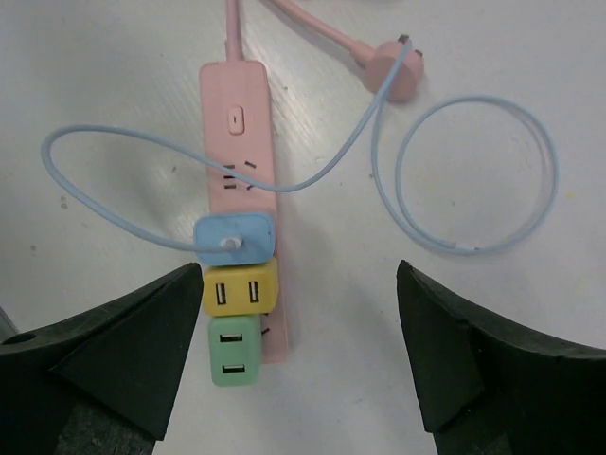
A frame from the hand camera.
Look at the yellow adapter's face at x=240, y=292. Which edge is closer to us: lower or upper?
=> upper
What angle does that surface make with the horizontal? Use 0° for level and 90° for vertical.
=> 2 deg
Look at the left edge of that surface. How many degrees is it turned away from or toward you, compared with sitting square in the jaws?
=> toward by 3 deg
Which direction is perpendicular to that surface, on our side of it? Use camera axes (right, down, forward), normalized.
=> (0.02, 0.11, -0.99)
